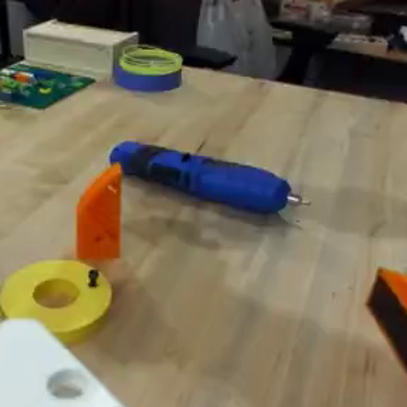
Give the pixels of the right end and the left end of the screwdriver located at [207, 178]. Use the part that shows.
[306, 204] and [111, 152]
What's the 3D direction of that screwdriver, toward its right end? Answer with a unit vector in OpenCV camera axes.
x=0.91, y=0.27, z=-0.31
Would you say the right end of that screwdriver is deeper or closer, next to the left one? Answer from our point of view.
Closer.
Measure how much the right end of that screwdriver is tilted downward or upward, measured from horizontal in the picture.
Down by 15°.
